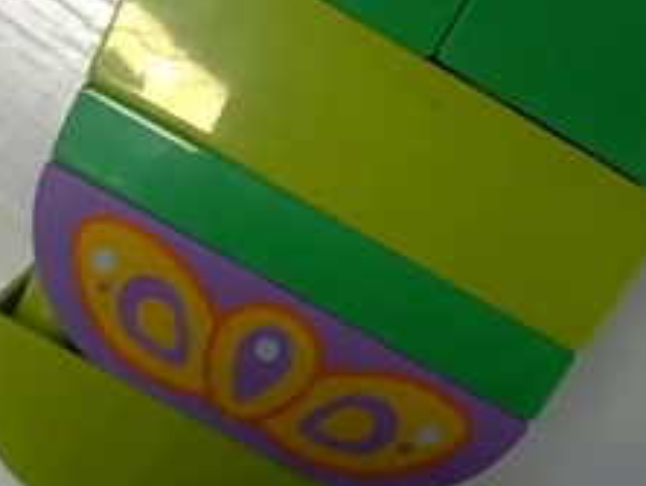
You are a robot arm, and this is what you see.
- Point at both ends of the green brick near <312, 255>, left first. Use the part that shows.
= <67, 120> and <554, 390>
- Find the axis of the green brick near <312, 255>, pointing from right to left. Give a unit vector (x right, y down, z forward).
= (-0.87, -0.48, -0.09)
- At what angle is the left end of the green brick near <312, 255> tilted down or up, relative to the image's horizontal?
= 29 deg up
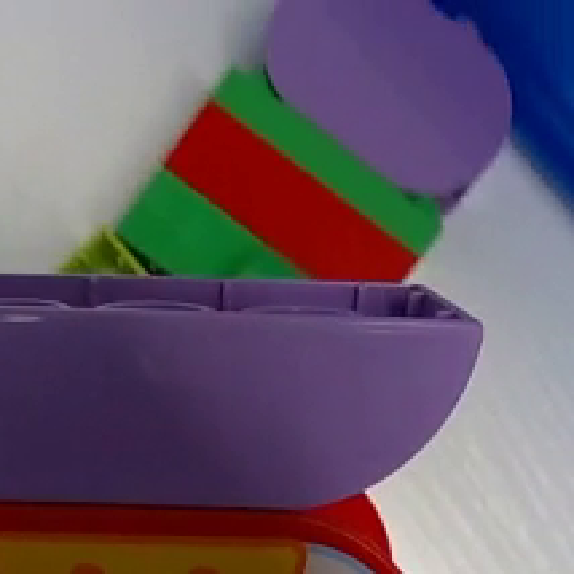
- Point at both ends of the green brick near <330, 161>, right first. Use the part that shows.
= <433, 239> and <223, 82>
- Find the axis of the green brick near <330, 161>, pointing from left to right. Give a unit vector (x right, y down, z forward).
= (0.81, 0.58, -0.06)
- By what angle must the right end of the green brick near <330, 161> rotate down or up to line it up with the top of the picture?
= turn it 37 deg up
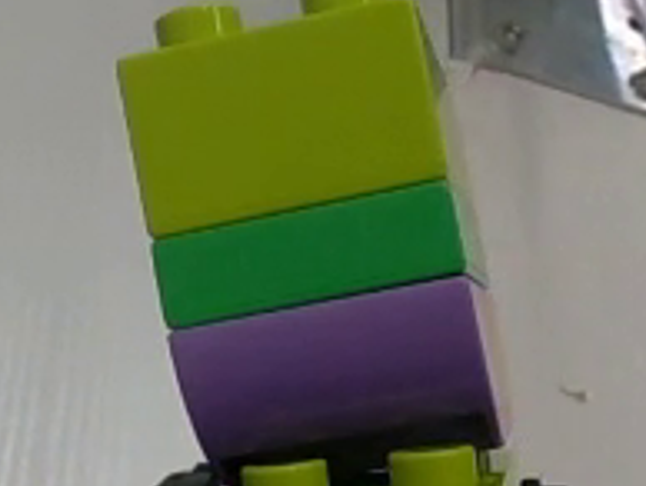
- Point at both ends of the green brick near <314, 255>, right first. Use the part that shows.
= <467, 226> and <158, 286>
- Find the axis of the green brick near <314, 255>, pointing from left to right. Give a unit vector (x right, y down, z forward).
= (0.97, -0.19, -0.16)
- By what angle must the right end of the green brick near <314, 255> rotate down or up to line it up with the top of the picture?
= turn it 11 deg down
